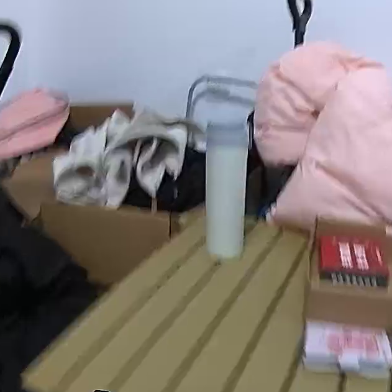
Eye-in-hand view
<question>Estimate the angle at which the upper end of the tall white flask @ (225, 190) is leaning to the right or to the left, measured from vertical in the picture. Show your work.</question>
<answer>Ends: upper (228, 122); lower (224, 258)
Result: to the right by 2°</answer>
